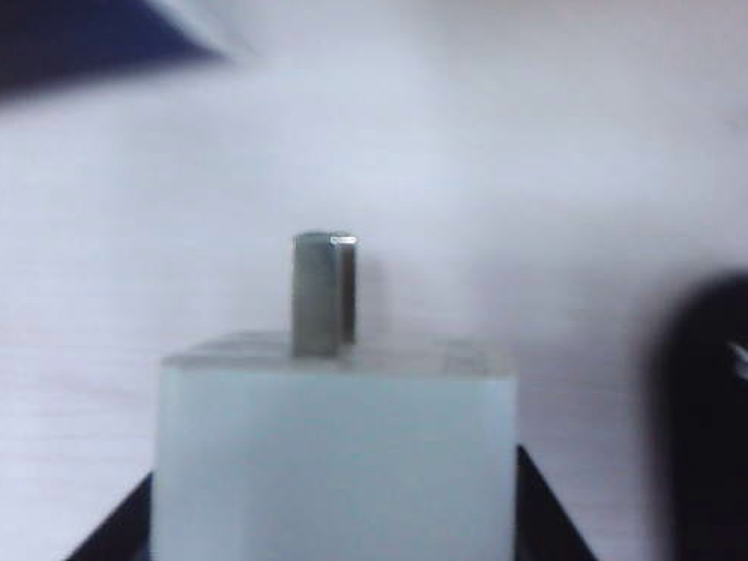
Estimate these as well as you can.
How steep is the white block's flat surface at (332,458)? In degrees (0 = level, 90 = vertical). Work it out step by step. Normal (right, down, forward): (-0.07, 0.04, -1.00)
Up: (-0.29, 0.11, -0.95)
Result: 13°
